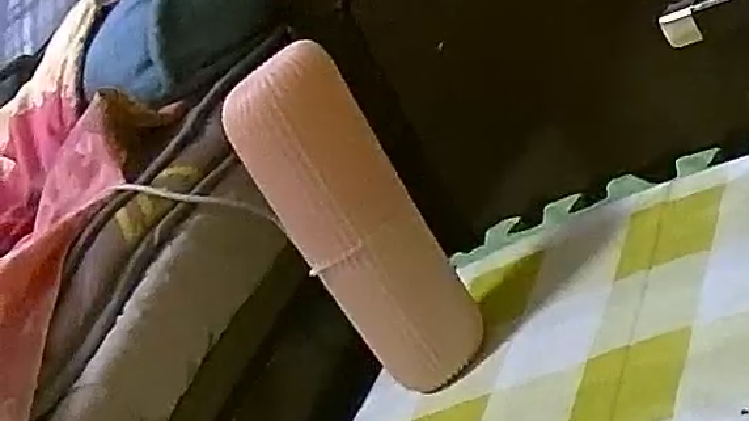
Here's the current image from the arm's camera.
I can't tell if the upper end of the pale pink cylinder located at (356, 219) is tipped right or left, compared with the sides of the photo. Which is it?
left
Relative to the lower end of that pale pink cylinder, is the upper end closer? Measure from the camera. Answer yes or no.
yes
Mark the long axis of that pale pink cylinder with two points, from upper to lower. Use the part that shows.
(270, 57) and (454, 378)
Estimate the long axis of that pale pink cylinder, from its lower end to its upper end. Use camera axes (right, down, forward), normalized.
[-0.52, -0.80, -0.29]
